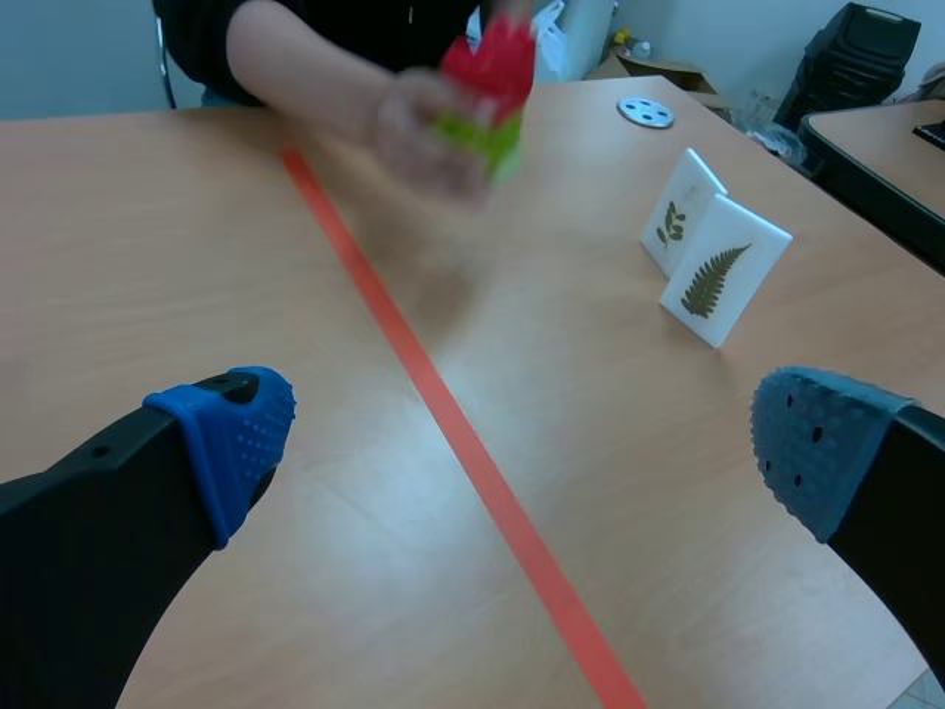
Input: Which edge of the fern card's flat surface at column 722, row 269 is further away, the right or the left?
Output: the left edge
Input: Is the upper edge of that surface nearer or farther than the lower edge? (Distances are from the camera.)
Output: nearer
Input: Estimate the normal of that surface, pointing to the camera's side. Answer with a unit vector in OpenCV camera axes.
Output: (-0.74, 0.34, -0.59)
